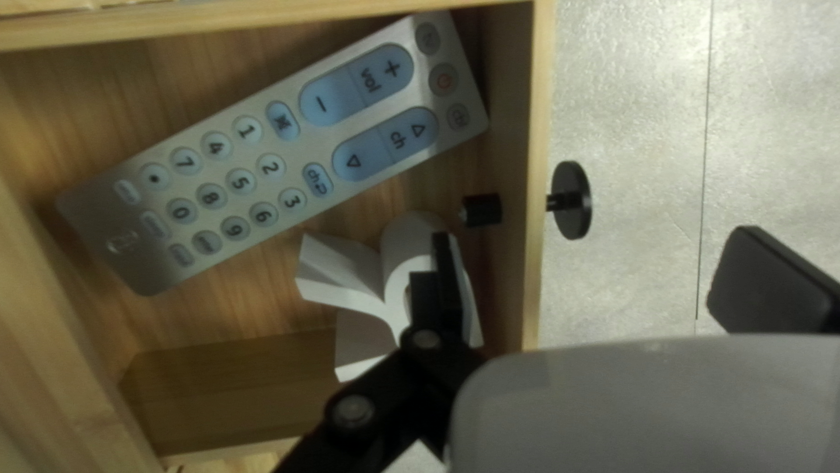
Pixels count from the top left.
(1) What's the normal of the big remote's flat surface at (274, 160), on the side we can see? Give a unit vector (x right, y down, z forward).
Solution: x=0.14, y=0.42, z=-0.90
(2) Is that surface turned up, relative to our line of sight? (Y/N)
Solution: N
